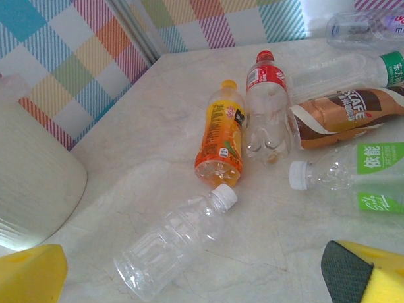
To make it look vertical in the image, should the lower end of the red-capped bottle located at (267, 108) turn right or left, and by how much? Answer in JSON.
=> {"turn": "left", "degrees": 4}
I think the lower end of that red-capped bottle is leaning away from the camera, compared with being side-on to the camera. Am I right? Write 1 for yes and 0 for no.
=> 0
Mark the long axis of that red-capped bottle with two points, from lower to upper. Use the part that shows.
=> (271, 163) and (263, 51)
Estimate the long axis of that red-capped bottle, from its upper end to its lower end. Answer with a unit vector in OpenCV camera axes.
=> [-0.09, 0.80, -0.59]
